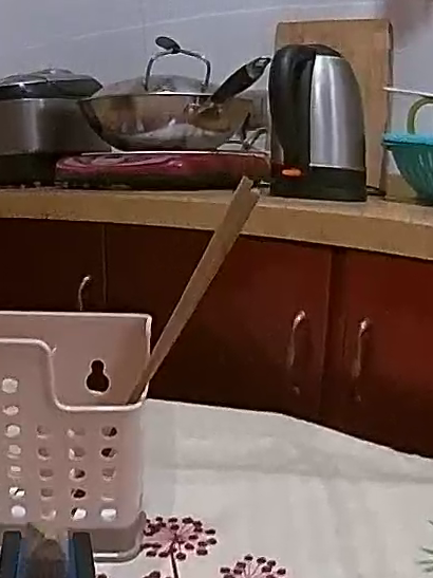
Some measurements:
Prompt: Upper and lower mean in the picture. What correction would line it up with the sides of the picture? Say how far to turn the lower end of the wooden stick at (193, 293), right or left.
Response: turn it right by 29°

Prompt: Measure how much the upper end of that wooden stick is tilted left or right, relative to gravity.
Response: right by 27°

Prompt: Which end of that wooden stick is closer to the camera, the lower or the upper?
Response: upper

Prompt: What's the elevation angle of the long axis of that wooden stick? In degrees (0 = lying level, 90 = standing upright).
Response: 62°

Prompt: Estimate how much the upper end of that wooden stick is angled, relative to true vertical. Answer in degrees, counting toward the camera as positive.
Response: 10

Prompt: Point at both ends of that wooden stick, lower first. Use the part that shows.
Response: (129, 405) and (255, 181)

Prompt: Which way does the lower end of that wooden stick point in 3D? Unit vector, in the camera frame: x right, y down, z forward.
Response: [-0.48, 0.82, 0.32]

